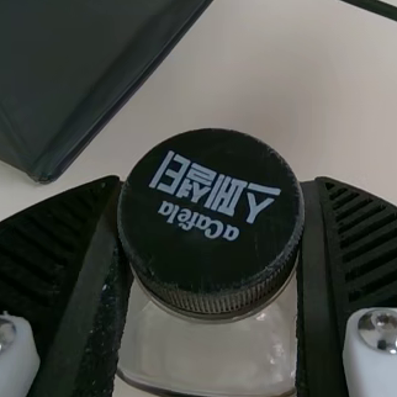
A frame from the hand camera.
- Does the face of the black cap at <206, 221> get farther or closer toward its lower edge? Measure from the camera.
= Closer
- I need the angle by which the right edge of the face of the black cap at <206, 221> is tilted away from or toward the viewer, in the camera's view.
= 4 degrees toward the viewer
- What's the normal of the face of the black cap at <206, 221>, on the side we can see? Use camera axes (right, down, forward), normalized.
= (-0.08, -0.47, -0.88)
